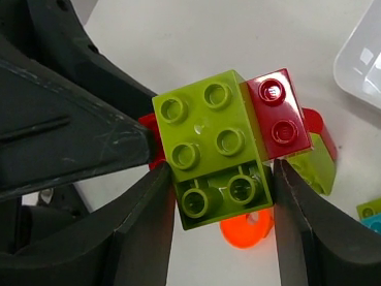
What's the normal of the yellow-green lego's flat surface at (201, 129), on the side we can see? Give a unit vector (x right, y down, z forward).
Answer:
[-0.31, -0.15, -0.94]
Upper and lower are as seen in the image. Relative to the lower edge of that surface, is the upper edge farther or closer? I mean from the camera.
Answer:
Farther.
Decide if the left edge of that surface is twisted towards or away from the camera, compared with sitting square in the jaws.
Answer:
Away from the camera.
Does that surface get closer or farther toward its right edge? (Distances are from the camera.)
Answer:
Closer.
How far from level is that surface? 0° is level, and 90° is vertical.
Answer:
29 deg.
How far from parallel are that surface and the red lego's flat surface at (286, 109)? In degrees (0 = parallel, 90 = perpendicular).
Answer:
6 deg.
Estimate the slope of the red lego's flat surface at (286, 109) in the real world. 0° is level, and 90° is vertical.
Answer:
35 deg.
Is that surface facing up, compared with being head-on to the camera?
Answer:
Yep.
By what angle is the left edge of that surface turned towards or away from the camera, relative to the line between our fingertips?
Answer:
6 deg away from the camera.
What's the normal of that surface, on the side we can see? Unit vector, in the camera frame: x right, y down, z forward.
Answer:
[-0.23, -0.10, -0.97]
